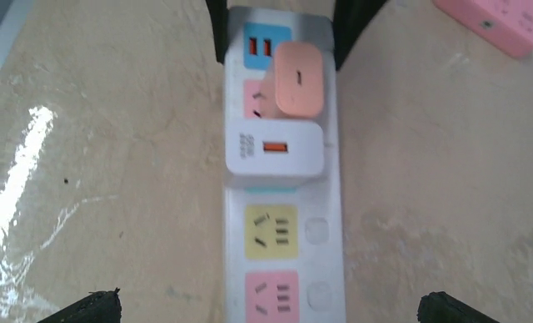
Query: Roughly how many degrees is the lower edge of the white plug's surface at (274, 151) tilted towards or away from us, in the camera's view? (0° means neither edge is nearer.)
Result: 14° towards
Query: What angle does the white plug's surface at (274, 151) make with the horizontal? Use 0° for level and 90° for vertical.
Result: 11°
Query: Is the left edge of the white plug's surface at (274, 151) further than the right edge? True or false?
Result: False
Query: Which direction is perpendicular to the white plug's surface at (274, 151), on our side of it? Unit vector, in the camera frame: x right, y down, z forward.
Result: x=0.20, y=-0.21, z=-0.96
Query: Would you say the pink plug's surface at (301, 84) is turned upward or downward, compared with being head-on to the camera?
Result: Up
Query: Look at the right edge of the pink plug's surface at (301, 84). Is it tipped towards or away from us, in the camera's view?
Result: Away
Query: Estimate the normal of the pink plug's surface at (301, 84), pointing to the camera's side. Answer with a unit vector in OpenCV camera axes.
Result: x=0.20, y=-0.22, z=-0.95
